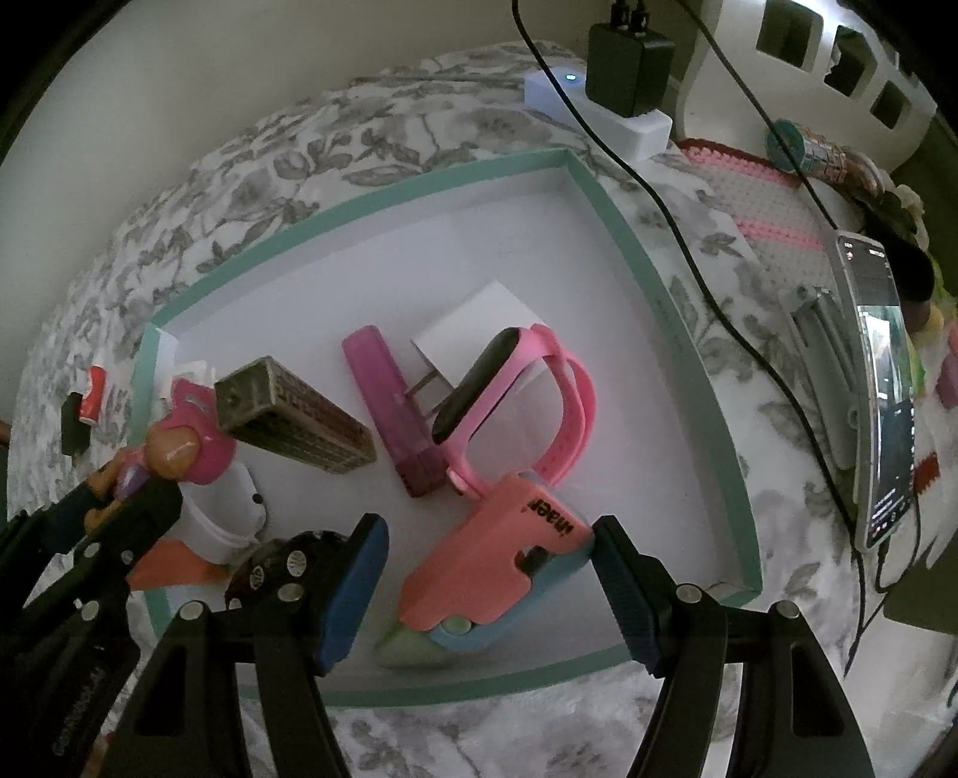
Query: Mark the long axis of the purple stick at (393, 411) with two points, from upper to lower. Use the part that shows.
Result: (354, 331) and (434, 491)
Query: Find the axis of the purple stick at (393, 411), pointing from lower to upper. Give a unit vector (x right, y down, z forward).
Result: [-0.50, -0.79, 0.36]
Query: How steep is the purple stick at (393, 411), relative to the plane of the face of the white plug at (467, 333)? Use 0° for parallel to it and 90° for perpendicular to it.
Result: 2 degrees
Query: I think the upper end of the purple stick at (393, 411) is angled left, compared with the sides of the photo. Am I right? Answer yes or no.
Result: yes
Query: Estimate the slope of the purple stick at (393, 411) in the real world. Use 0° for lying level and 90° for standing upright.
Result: 1 degree
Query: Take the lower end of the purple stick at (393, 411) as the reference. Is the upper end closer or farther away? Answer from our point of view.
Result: farther away
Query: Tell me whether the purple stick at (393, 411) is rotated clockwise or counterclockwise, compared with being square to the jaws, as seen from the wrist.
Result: counterclockwise
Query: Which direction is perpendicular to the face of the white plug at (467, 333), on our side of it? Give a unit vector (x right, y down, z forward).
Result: [-0.12, -0.31, -0.94]
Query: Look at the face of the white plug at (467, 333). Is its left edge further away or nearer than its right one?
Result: further away
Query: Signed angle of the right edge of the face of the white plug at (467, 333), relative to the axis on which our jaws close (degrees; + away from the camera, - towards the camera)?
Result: -6
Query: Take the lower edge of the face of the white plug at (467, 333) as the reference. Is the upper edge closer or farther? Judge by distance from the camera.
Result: farther
